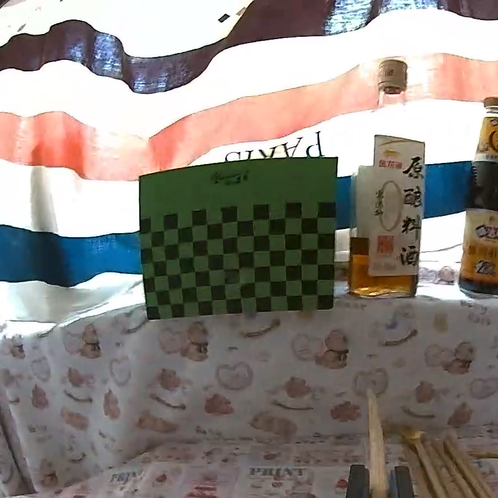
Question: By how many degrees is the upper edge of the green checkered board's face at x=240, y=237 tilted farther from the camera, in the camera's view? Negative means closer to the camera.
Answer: -4

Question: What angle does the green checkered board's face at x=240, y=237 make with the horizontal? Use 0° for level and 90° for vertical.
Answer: 86 deg

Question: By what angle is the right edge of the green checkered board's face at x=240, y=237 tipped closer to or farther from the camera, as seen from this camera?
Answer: closer by 10 deg

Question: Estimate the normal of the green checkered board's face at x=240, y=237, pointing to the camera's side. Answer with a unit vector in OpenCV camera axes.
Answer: (-0.16, 0.10, -0.98)

